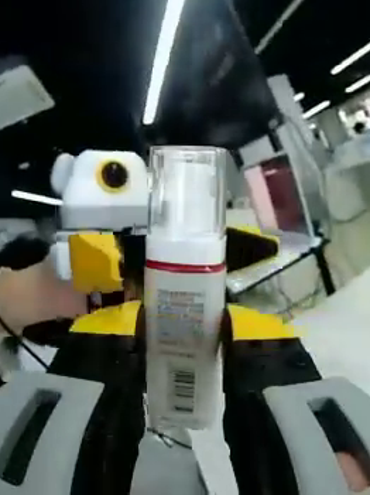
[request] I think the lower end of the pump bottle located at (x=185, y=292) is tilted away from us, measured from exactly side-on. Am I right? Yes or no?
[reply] yes
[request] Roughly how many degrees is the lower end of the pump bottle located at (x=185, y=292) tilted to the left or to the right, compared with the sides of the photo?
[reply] 3° left
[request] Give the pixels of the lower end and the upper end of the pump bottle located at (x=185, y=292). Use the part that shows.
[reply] (x=177, y=435) and (x=191, y=145)
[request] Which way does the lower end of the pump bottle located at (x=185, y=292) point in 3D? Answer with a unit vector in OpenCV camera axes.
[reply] x=-0.05, y=0.99, z=0.11
